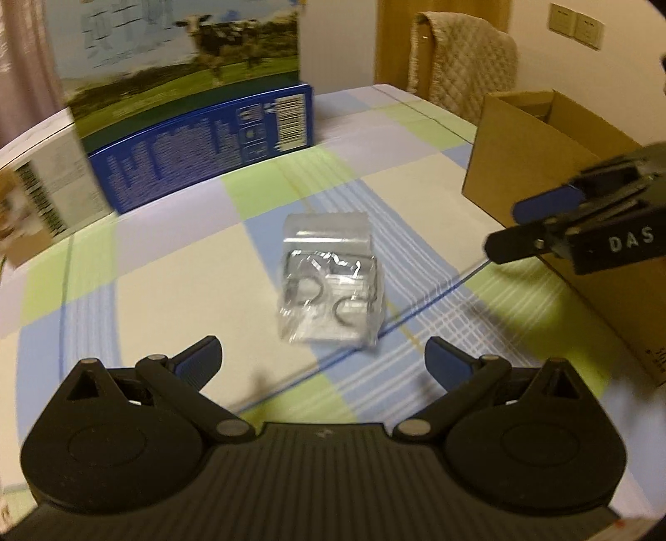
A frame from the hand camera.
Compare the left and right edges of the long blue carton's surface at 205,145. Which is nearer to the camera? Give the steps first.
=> Normal (right, down, forward): [0.51, 0.65, -0.56]
Result: the left edge
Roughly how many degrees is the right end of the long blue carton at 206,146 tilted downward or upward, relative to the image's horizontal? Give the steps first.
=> Ends: right 317,112; left 101,192
Result: upward by 20 degrees
